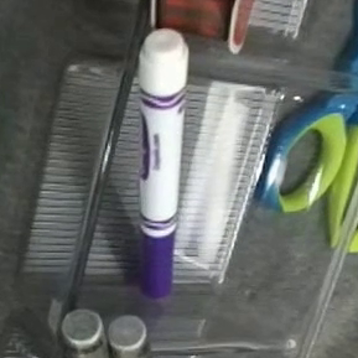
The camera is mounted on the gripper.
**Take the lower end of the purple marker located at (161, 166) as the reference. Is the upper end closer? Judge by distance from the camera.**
yes

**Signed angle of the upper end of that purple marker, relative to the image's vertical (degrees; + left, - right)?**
-2

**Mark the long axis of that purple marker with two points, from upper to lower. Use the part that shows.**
(165, 29) and (156, 298)

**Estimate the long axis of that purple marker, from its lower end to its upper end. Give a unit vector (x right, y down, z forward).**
x=0.03, y=-0.64, z=-0.77

